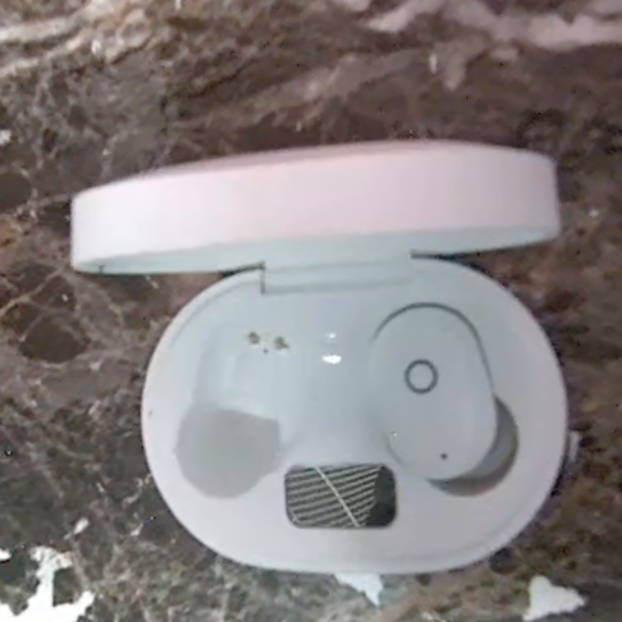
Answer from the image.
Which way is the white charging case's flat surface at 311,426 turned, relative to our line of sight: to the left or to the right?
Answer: Left
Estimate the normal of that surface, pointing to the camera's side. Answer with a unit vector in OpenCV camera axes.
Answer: (-0.23, -0.04, -0.97)
